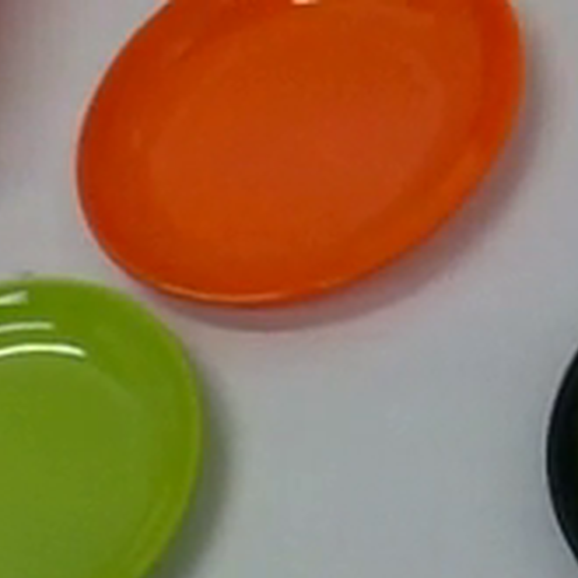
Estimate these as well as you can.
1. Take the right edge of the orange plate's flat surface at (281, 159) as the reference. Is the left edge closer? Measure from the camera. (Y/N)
N
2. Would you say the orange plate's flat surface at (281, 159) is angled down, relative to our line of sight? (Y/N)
N
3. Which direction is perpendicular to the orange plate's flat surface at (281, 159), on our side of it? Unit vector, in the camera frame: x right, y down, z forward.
(-0.18, -0.58, -0.80)
